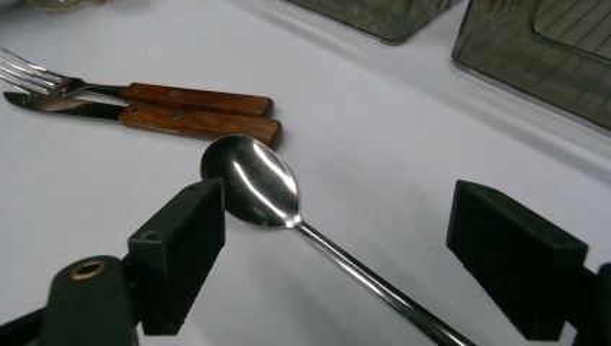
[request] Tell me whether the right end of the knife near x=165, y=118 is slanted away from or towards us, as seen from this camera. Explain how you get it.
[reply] Ends: right x=281, y=132; left x=5, y=99
Axis, left to right (right, down, forward): (0.95, 0.15, -0.27)
Result: towards us
